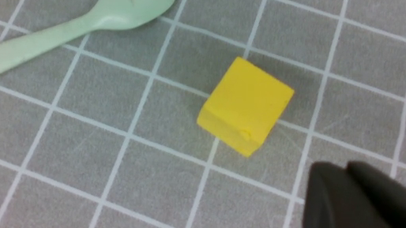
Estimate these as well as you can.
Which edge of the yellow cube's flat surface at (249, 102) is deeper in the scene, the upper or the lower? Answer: the upper edge
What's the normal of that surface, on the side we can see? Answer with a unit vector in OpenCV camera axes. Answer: (0.11, -0.27, -0.95)
